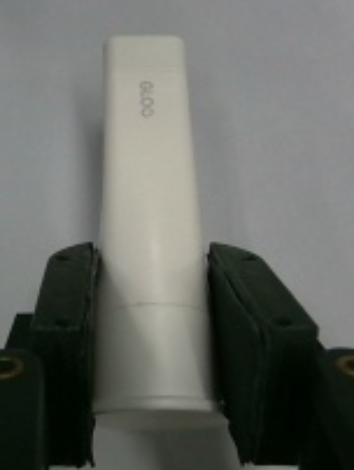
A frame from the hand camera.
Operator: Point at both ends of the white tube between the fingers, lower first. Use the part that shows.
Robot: column 153, row 429 and column 144, row 36
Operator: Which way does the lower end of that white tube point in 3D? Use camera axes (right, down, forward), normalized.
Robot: x=0.04, y=0.89, z=-0.46
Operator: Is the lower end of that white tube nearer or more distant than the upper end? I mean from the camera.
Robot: nearer
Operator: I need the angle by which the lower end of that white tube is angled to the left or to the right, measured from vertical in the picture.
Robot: right by 1 deg
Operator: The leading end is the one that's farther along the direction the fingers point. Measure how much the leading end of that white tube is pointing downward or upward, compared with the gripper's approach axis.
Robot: up by 47 deg
